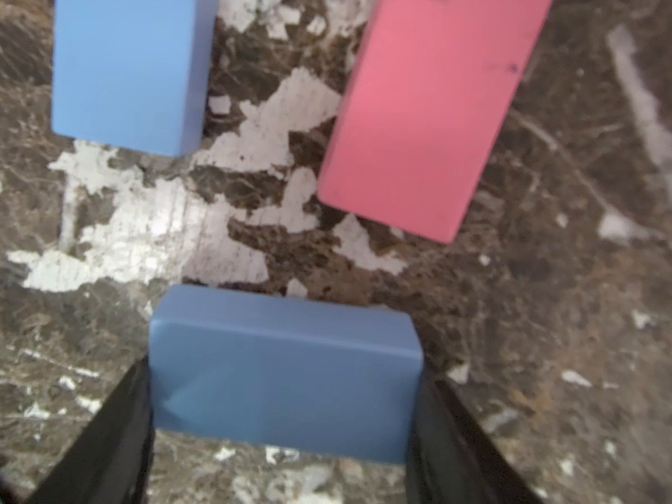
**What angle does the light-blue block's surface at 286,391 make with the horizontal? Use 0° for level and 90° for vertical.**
2°

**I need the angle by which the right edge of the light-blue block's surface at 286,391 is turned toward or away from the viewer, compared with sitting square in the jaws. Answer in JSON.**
{"direction": "toward", "degrees": 3}

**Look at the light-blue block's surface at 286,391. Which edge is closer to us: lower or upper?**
the upper edge

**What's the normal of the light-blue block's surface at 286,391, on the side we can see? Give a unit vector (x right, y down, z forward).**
(0.08, 0.41, -0.91)

